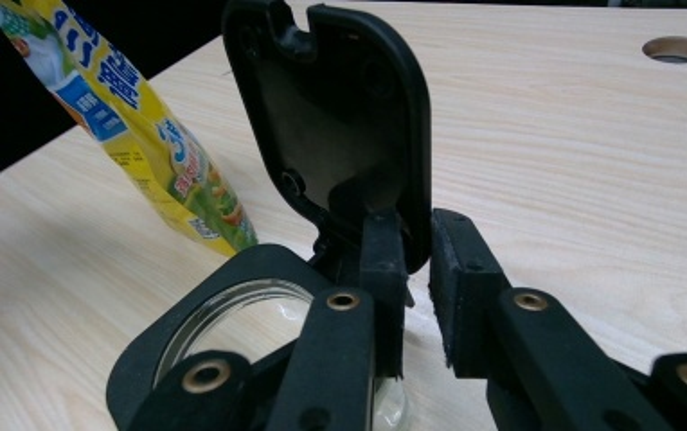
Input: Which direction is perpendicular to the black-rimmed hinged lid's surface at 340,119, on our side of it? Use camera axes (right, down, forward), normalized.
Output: (-0.66, 0.54, -0.53)
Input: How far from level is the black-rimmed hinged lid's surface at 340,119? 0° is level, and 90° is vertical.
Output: 80 degrees
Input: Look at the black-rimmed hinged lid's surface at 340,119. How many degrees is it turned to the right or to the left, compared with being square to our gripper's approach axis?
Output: 40 degrees left
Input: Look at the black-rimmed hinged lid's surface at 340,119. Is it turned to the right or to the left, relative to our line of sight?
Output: left
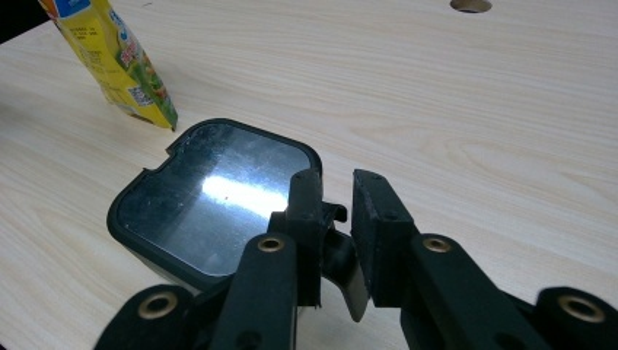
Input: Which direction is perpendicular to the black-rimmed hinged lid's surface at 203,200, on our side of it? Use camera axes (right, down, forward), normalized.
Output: (-0.06, -0.62, -0.78)
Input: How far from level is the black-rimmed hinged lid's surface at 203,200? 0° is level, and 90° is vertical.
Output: 0 degrees
